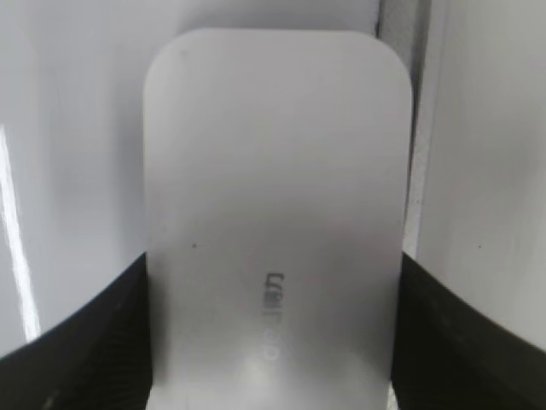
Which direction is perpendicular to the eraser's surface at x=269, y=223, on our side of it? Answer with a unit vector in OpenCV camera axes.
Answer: (0.02, 0.18, -0.98)
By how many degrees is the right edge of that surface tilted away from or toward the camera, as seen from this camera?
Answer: 1° away
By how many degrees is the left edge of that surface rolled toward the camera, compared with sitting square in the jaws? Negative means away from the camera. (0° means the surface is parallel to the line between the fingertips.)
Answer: 0
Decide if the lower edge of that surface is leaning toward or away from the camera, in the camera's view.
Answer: away
